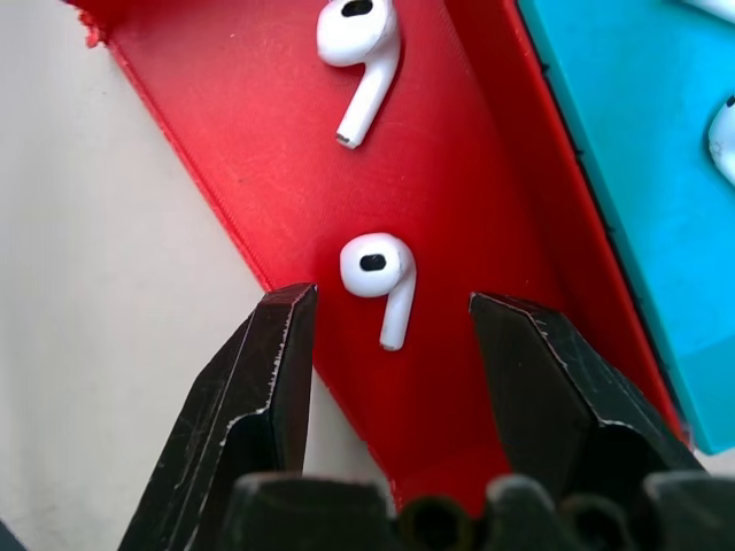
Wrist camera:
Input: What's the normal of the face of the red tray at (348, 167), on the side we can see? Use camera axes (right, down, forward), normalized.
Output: x=-0.06, y=0.19, z=-0.98
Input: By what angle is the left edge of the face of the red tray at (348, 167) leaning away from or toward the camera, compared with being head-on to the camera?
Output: 6° away
